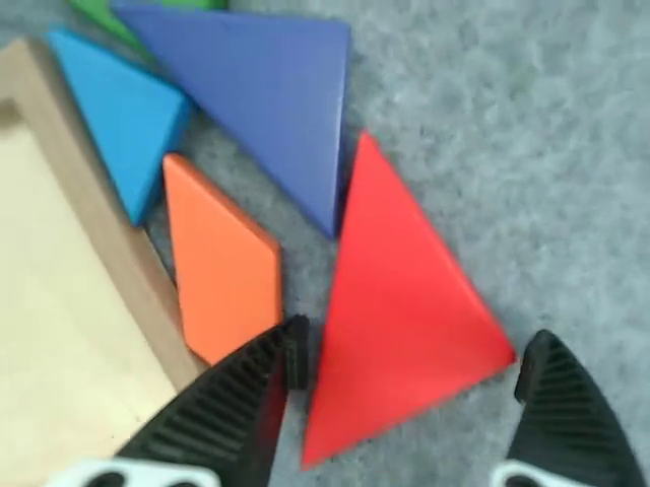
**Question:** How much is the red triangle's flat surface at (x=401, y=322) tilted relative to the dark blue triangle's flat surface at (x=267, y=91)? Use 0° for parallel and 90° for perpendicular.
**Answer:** 18 degrees

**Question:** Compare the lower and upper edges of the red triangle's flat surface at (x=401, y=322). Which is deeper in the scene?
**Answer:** lower

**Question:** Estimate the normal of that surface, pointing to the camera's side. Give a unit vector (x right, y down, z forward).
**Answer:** [-0.17, 0.26, -0.95]

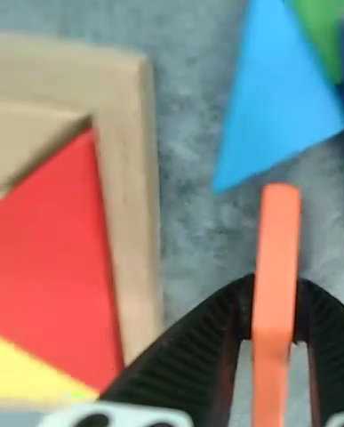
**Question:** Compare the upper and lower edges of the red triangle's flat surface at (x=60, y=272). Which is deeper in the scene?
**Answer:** lower

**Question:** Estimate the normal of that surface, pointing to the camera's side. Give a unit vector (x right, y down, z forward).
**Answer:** [-0.22, 0.57, -0.79]

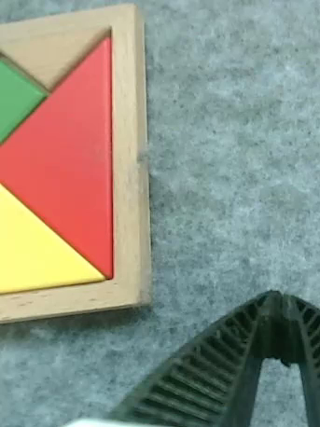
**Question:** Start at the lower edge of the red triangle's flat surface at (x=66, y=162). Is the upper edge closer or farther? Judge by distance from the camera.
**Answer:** farther

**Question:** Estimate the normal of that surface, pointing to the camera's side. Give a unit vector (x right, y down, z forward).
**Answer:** [-0.36, -0.28, -0.89]

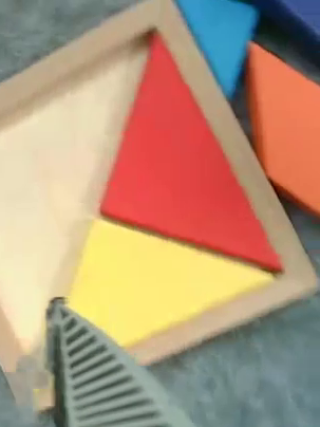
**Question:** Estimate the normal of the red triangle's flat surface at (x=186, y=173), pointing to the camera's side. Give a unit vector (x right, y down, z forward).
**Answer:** [0.19, -0.04, -0.98]

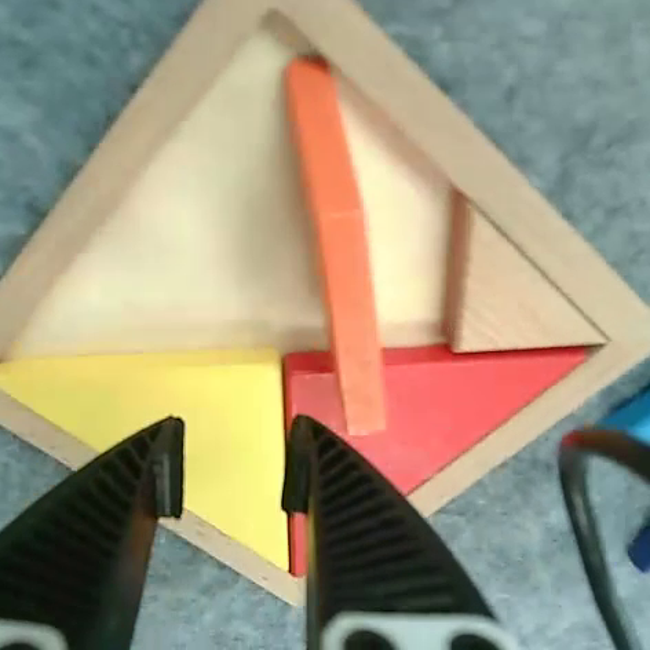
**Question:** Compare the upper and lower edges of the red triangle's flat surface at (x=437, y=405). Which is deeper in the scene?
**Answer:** lower

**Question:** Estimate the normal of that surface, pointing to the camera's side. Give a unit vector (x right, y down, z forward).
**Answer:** [0.15, 0.48, -0.86]

